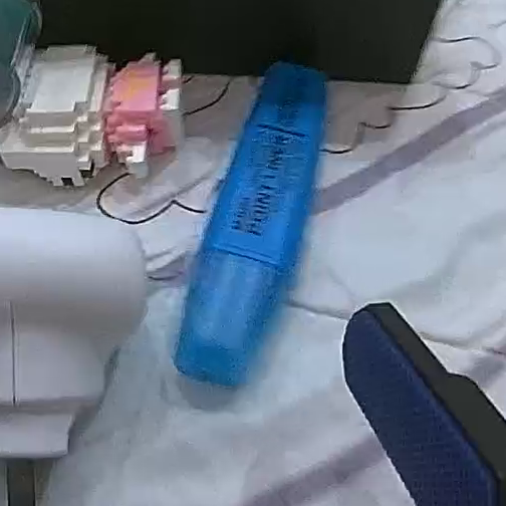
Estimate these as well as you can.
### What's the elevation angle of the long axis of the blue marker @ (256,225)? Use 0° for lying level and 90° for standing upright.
3°

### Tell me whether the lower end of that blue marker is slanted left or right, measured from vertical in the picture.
left

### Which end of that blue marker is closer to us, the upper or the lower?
lower

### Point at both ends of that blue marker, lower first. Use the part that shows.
(205,382) and (298,65)

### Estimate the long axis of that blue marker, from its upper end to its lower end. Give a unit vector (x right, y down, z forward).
x=-0.24, y=0.82, z=-0.52

